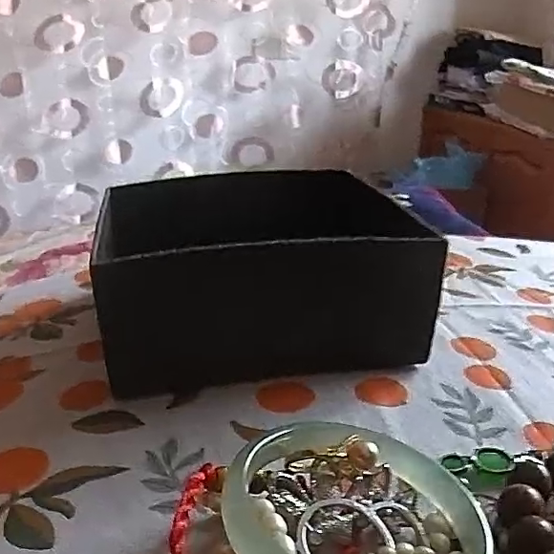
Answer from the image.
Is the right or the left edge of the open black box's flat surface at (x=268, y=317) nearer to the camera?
left
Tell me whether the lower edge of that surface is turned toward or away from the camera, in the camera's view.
away
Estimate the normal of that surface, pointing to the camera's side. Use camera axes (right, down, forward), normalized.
[0.20, 0.40, -0.89]
